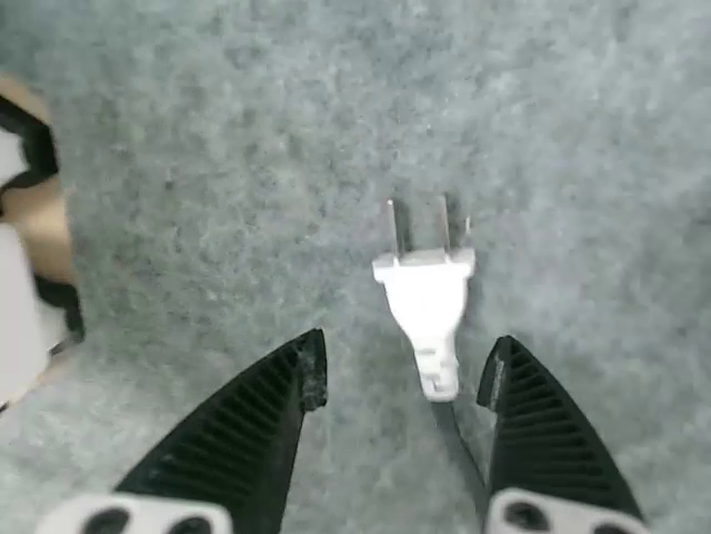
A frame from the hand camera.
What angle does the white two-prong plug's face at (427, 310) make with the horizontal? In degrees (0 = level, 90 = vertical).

1°

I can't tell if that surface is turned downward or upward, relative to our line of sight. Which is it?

down

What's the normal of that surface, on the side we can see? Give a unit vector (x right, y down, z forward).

[-0.20, 0.40, -0.89]

